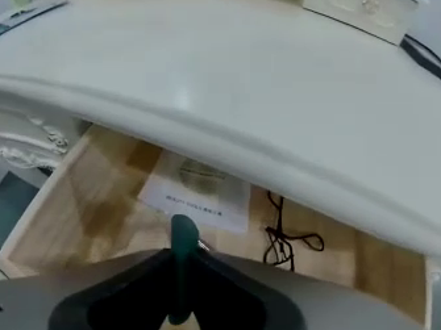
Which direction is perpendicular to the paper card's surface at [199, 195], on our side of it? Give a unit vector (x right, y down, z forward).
(0.10, -0.47, -0.88)

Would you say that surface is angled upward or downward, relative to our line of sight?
up

